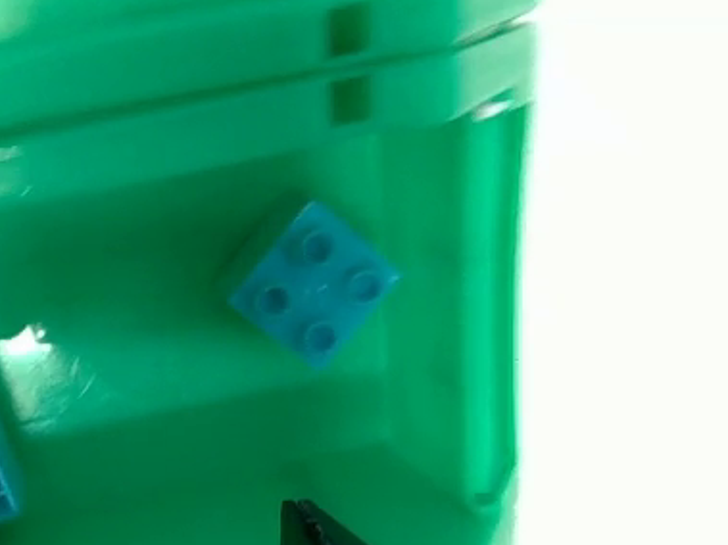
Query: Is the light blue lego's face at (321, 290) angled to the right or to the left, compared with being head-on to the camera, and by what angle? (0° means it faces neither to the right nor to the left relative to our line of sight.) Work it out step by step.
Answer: Normal (right, down, forward): (0.35, 0.19, -0.92)
Result: 18 degrees to the right
